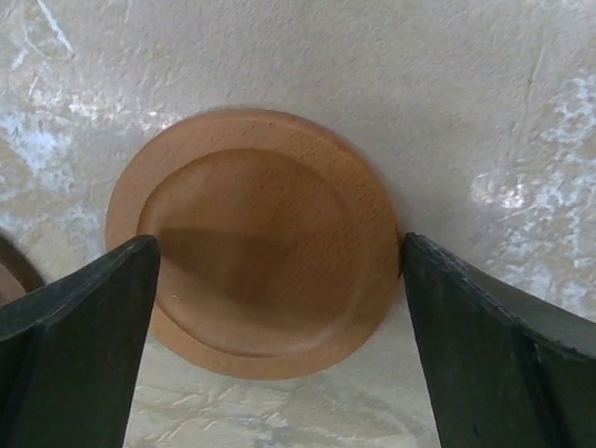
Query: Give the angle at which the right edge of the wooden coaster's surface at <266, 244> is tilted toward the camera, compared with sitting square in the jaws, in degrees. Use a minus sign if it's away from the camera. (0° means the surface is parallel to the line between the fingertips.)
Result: 8
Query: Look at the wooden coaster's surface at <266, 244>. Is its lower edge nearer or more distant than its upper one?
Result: More distant
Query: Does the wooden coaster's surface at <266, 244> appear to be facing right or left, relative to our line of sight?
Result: Left
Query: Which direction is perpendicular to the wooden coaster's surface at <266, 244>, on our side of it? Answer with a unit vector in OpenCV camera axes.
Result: x=-0.11, y=0.40, z=-0.91
